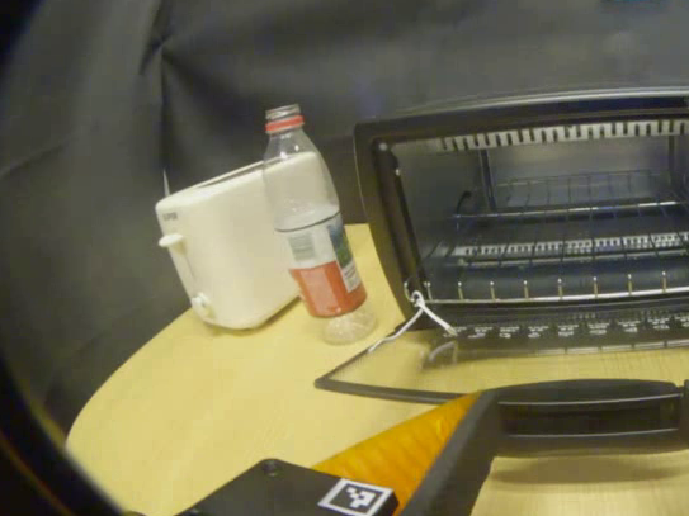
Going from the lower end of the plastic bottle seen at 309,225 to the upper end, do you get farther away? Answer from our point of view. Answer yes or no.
No
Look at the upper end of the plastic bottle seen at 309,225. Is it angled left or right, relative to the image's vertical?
Left
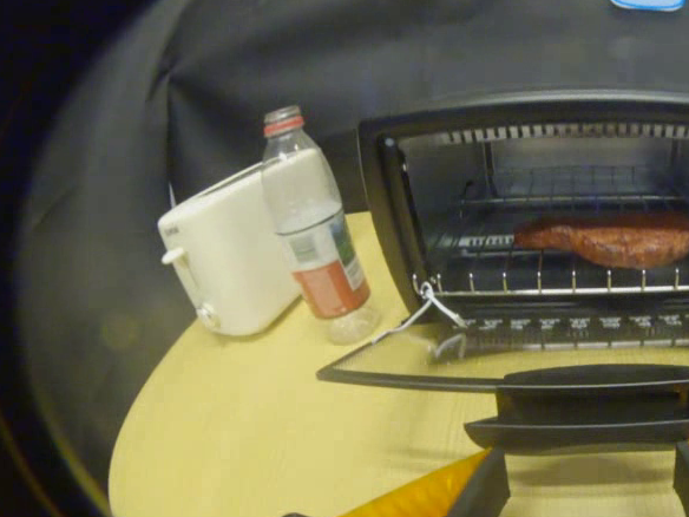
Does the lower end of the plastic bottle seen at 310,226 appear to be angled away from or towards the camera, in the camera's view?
Away
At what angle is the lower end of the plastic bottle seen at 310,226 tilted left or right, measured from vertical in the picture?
Right by 18°
